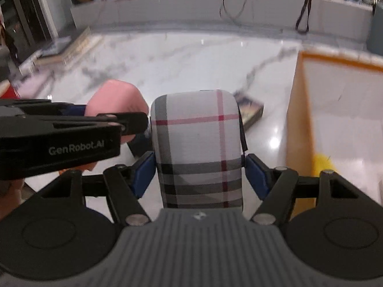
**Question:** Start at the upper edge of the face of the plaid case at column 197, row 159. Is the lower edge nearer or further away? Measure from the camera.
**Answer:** Further away

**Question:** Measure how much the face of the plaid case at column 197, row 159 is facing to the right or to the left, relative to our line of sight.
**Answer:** Left by 1 degree

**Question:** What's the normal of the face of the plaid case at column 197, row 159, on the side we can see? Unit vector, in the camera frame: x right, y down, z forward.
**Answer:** (-0.05, 0.12, -0.99)

